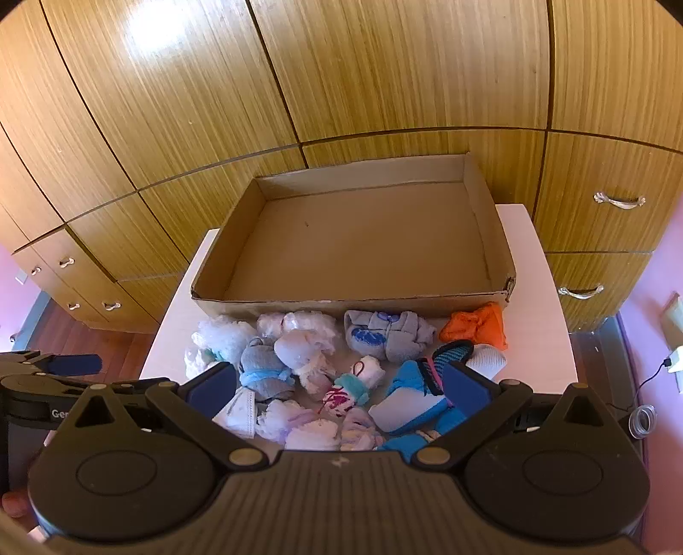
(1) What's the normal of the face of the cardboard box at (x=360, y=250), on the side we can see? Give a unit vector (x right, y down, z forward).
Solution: x=-0.23, y=-0.64, z=-0.74
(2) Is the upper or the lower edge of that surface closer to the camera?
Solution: lower
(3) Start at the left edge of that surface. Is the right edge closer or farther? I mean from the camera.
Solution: closer
